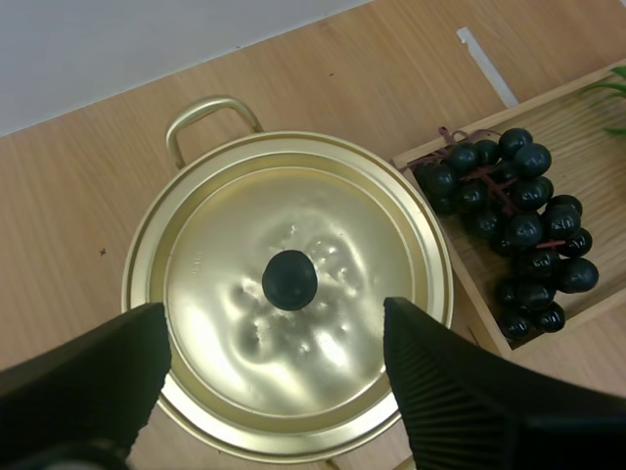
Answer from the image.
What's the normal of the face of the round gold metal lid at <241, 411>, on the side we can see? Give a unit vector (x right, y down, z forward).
(0.04, -0.24, -0.97)

